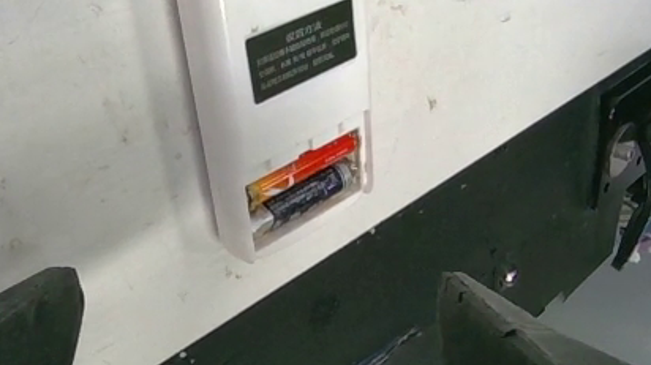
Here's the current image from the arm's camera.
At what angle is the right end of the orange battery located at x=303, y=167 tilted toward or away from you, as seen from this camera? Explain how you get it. Ends: right x=360, y=138; left x=247, y=197
Axis, left to right (right, down, forward): x=0.68, y=-0.38, z=0.62
Result: away from me by 38°
